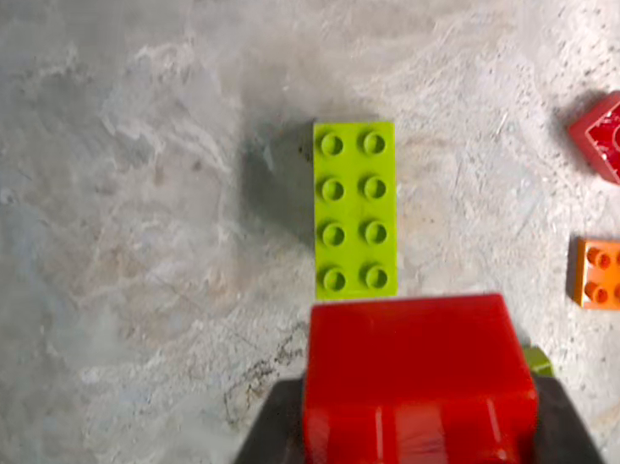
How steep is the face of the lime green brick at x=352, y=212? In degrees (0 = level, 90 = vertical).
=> 2 deg
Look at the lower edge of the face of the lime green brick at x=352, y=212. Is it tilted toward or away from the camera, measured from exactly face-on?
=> away from the camera
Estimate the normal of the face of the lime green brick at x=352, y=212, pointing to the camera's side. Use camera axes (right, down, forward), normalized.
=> x=-0.04, y=0.26, z=-0.97
